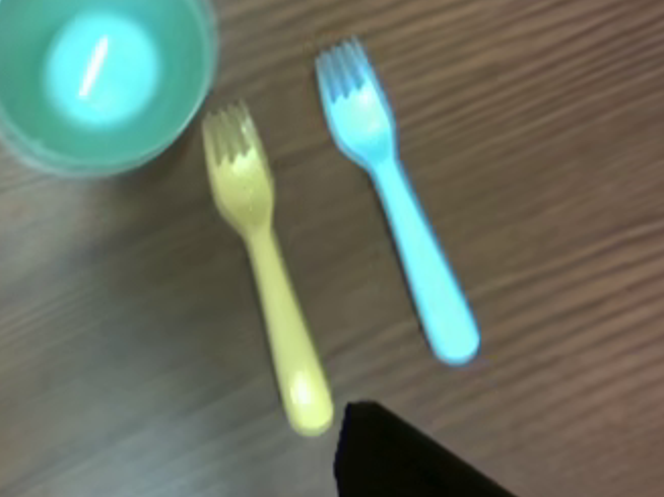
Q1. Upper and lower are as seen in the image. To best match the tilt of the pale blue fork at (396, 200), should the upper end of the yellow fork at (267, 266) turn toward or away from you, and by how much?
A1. turn it 2 degrees toward me

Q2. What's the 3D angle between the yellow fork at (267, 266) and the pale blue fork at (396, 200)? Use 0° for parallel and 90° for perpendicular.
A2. 8 degrees

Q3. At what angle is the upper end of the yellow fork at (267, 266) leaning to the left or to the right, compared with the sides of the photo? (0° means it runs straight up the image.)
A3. 17 degrees left

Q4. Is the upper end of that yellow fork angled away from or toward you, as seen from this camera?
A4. toward

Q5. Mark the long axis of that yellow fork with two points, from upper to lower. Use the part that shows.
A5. (220, 110) and (318, 435)

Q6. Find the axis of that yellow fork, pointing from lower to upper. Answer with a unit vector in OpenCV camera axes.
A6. x=-0.25, y=-0.93, z=-0.26

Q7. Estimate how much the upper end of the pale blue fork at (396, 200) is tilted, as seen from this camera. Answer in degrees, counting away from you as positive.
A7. -16

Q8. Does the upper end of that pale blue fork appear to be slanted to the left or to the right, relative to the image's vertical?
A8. left

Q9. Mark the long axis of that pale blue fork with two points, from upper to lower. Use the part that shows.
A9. (329, 48) and (467, 363)

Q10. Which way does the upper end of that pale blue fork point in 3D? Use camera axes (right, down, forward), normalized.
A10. x=-0.37, y=-0.88, z=-0.30

